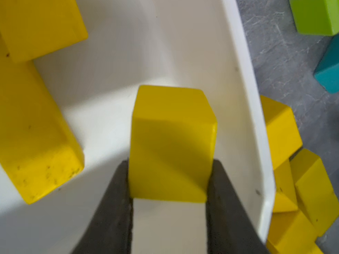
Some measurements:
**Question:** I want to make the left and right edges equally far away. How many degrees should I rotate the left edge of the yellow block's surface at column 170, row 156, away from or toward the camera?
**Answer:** turn it 2 deg away from the camera

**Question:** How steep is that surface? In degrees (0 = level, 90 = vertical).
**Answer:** 22 deg

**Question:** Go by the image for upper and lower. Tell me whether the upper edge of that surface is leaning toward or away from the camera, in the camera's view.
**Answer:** toward the camera

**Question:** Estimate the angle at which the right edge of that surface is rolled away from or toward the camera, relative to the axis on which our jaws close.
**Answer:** 0 deg

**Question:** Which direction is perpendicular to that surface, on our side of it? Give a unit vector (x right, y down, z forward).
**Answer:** x=0.03, y=0.55, z=-0.84

